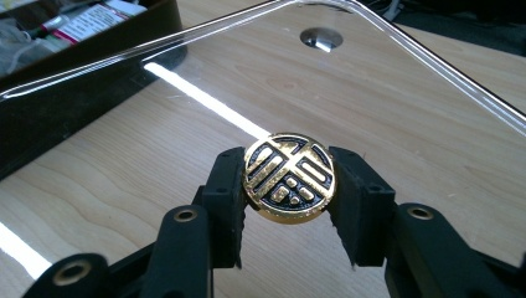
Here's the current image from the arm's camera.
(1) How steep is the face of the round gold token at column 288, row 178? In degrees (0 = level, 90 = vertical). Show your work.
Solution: Normal (right, down, forward): [-0.06, -0.54, -0.84]
Up: [0.00, -0.62, -0.78]
Result: 7°
